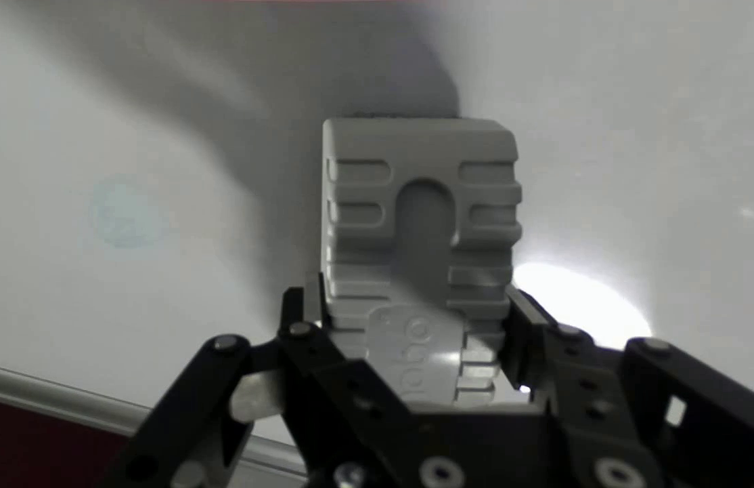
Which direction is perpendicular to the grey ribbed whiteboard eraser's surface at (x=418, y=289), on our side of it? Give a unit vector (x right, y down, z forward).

(0.16, 0.22, -0.96)

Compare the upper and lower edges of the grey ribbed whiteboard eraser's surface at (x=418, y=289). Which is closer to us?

Upper

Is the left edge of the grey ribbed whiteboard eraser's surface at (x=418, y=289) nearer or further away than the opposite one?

Nearer

